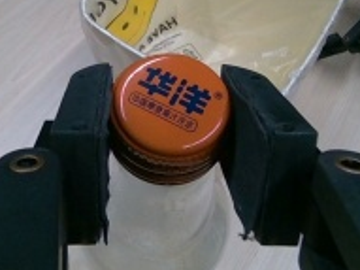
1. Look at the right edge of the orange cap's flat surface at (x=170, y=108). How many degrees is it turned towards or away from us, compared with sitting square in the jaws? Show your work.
Normal (right, down, forward): [0.12, -0.48, -0.87]
Line between the fingertips: [0.99, -0.01, 0.12]
Result: 1° away from us.
